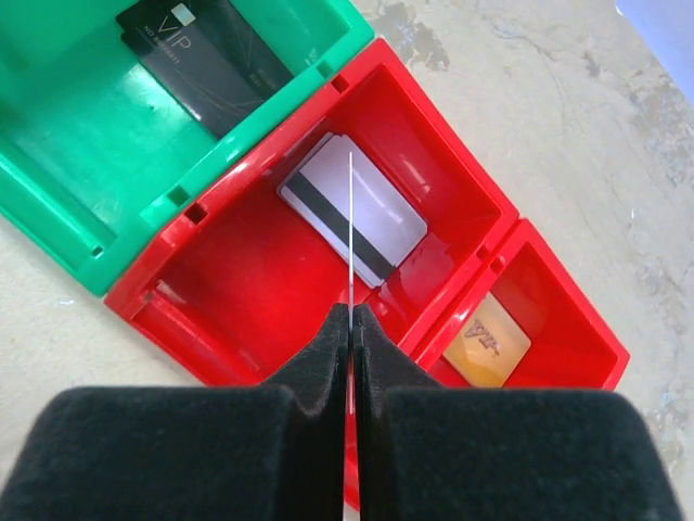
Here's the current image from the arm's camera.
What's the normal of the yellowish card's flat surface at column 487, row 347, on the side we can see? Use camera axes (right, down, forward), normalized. (0.33, -0.01, -0.94)
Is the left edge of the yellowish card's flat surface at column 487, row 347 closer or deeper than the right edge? closer
